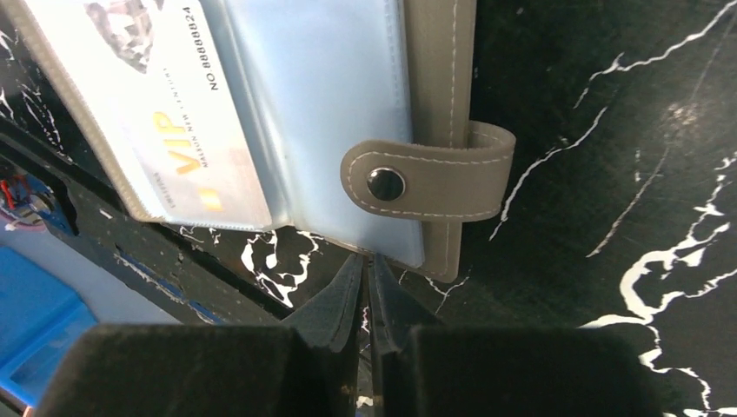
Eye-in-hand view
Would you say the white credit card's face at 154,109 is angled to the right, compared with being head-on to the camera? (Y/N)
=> N
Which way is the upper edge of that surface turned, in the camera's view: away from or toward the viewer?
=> toward
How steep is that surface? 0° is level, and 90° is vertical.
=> 12 degrees
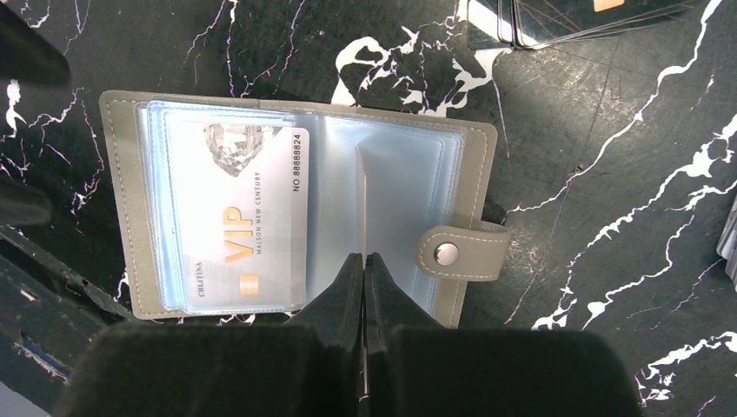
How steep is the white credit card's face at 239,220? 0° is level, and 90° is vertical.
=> 24 degrees
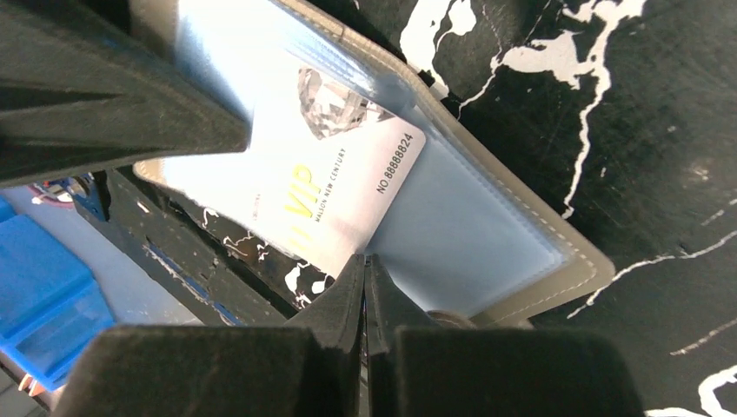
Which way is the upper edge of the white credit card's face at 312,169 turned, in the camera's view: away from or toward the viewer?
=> toward
